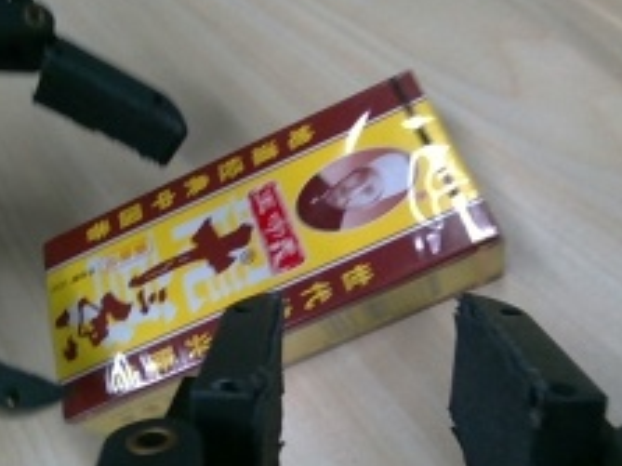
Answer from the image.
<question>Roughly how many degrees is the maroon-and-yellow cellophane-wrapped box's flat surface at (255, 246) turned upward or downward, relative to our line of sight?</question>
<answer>28° upward</answer>
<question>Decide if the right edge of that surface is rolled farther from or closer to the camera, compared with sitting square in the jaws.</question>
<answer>closer to the camera</answer>
